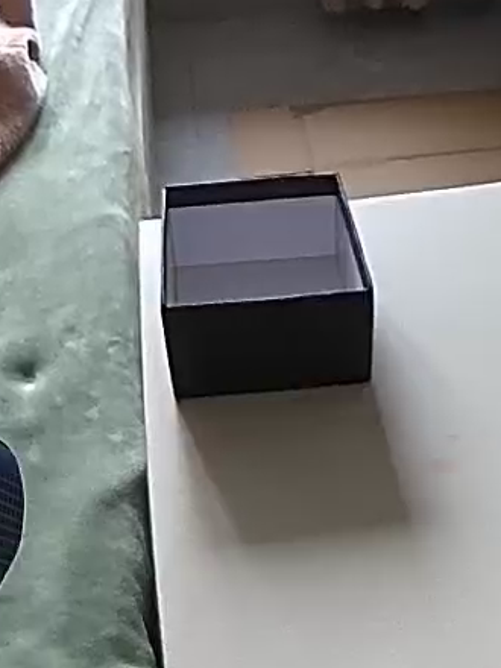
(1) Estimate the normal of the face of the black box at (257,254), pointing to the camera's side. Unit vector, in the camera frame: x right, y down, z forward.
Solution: (-0.11, -0.82, -0.56)
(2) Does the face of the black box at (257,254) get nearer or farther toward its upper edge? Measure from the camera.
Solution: farther
